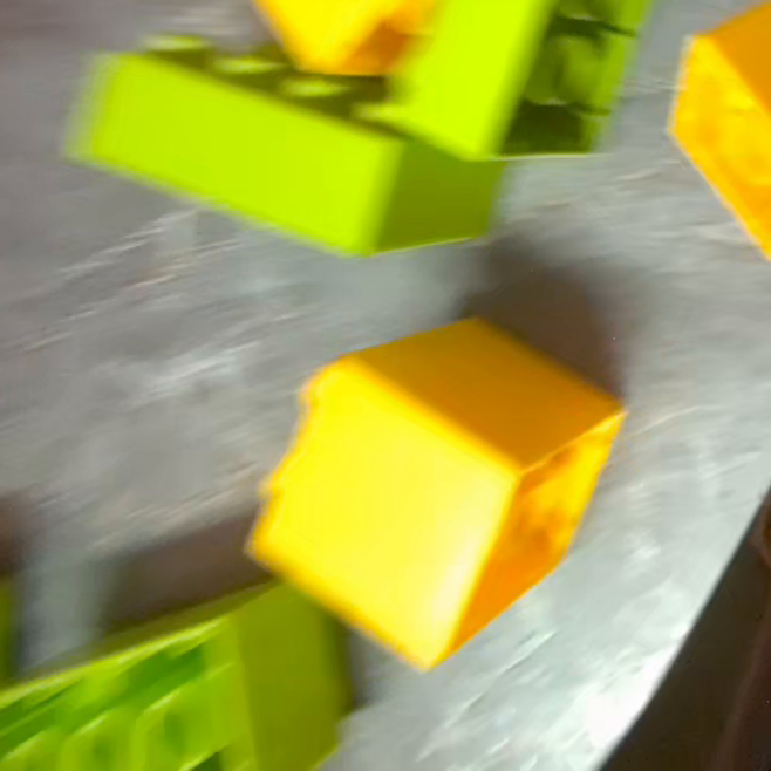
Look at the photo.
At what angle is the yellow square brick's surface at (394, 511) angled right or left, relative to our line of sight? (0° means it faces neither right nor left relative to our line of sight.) 43 deg left
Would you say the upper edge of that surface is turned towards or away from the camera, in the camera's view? Towards
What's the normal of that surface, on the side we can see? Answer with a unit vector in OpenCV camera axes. [-0.67, 0.20, -0.71]
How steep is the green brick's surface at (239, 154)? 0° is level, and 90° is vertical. 0 deg
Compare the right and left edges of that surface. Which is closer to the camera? Right
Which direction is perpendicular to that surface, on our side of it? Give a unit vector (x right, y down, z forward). [-0.68, 0.20, -0.71]
